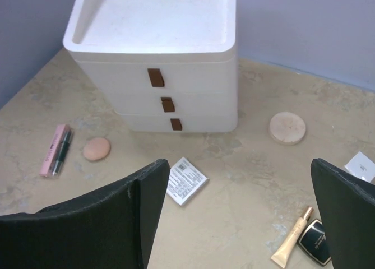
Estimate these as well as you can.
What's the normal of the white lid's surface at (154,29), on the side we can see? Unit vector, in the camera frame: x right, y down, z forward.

[-0.19, -0.48, -0.85]

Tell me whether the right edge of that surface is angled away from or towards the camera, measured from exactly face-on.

towards

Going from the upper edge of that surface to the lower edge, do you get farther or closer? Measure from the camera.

closer

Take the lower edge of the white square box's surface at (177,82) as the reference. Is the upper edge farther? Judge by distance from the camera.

no

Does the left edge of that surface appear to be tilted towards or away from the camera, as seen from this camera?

away

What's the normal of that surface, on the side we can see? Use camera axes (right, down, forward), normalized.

[-0.11, 0.86, -0.49]

